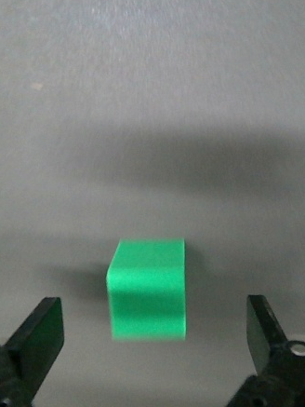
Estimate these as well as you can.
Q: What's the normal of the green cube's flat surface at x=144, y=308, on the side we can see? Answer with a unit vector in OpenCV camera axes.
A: [-0.08, 0.28, -0.96]
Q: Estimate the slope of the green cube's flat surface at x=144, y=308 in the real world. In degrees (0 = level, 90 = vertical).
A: 1 degree.
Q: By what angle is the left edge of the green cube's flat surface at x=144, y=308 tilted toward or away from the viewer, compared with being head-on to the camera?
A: Away from the viewer by 6 degrees.
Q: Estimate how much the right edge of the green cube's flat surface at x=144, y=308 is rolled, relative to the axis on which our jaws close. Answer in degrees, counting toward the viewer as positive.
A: 0
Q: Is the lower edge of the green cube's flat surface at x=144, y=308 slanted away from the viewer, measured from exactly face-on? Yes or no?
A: Yes.
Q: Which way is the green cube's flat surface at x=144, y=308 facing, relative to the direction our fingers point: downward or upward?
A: Downward.
